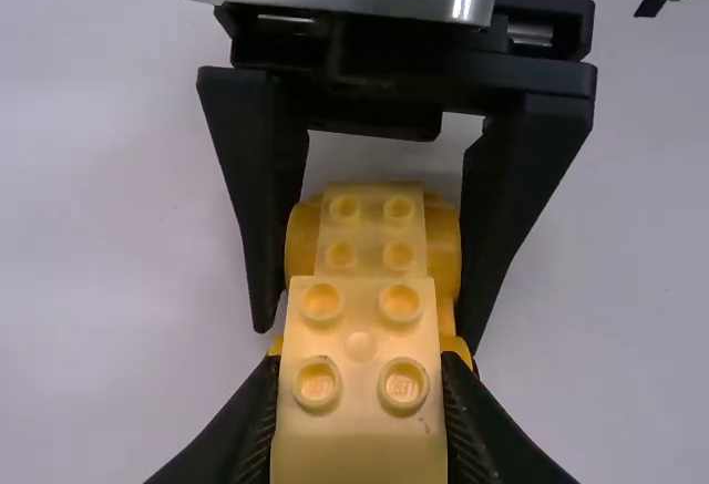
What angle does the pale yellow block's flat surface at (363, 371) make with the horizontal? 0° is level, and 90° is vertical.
2 degrees.
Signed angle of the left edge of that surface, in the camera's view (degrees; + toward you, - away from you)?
0
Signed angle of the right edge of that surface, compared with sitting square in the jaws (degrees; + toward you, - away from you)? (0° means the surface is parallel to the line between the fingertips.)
0
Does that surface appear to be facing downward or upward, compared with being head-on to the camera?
Upward.
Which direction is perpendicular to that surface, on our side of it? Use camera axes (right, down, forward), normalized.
(-0.02, -0.52, -0.85)
